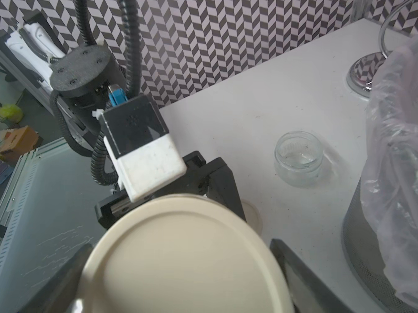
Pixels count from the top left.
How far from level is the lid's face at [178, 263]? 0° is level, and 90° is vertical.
36 deg
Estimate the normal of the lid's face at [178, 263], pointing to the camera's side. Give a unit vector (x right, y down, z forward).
(0.12, -0.06, -0.99)
